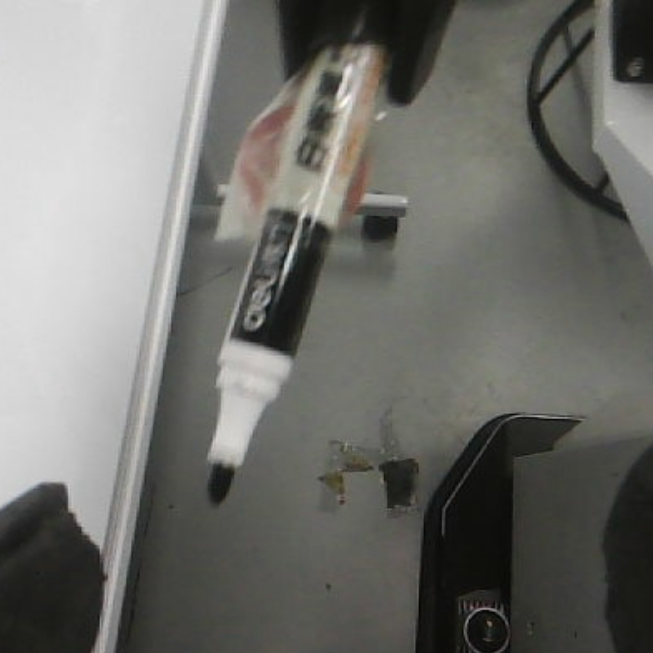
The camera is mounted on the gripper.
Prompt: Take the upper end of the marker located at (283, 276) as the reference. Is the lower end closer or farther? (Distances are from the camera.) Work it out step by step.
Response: Ends: lower (213, 502); upper (356, 37)
Axis, upper to lower (right, down, forward): x=-0.28, y=0.94, z=-0.18
Result: Closer.

